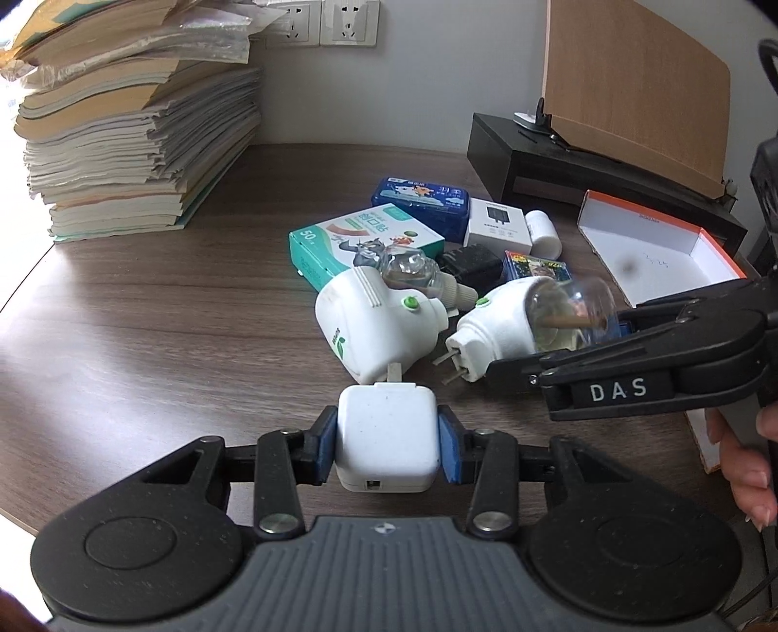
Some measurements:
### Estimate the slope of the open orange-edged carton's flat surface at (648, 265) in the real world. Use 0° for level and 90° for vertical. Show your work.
Normal (right, down, forward): x=0.06, y=-0.72, z=-0.70
Up: x=0.08, y=-0.72, z=-0.69
Result: 1°

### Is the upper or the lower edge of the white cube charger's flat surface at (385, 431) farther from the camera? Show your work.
Normal (right, down, forward): x=0.00, y=-0.69, z=-0.73
Result: the upper edge

